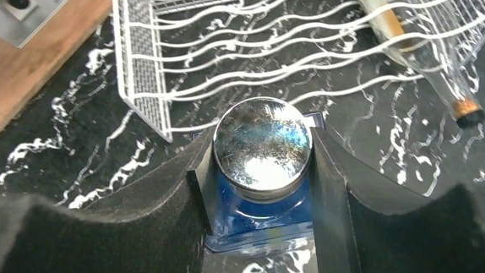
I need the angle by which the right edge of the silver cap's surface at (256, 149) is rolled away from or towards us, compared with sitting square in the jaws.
Away by 2°.
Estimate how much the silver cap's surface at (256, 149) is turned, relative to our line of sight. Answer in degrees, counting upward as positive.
15
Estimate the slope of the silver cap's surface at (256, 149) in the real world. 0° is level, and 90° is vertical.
3°.
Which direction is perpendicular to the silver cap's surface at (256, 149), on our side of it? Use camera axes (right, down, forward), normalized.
(-0.03, -0.30, -0.95)
